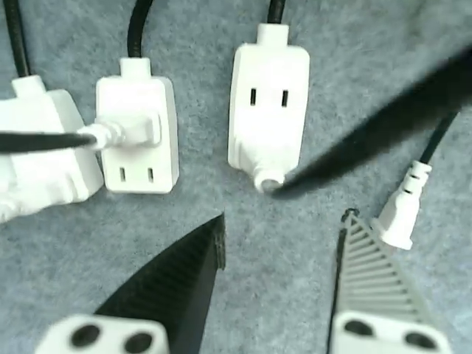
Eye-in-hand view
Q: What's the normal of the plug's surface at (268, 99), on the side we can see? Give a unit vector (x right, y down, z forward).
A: (0.02, 0.33, -0.94)
